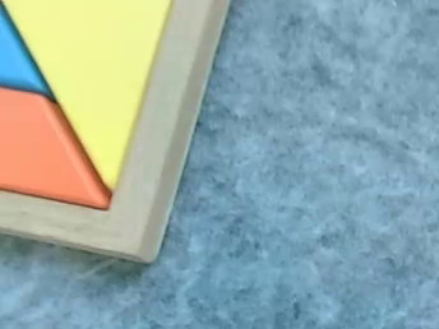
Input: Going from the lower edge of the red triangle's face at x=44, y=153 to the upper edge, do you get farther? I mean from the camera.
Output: yes
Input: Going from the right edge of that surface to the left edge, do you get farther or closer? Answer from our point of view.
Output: farther
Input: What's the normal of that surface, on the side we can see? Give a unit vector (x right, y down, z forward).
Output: (-0.34, -0.35, -0.87)
